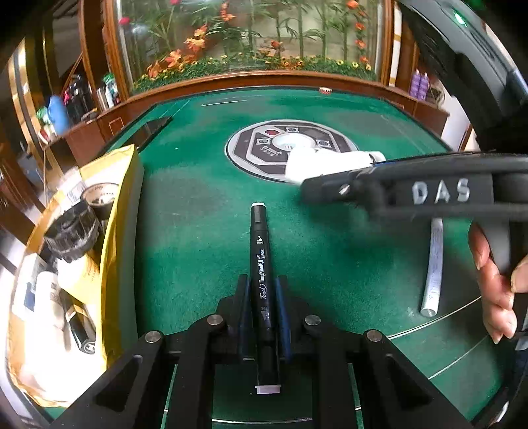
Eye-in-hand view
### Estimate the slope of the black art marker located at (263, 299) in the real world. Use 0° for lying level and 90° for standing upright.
2°

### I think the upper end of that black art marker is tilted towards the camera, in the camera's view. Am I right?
no

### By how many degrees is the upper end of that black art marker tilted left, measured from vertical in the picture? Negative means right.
4

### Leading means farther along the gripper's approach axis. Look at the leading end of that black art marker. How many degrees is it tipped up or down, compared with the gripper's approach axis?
up by 33°

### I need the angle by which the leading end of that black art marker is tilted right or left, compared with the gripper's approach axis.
left by 4°

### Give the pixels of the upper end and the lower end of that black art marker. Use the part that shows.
(256, 202) and (269, 393)

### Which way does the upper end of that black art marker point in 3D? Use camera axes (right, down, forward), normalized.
[-0.07, -0.71, 0.71]

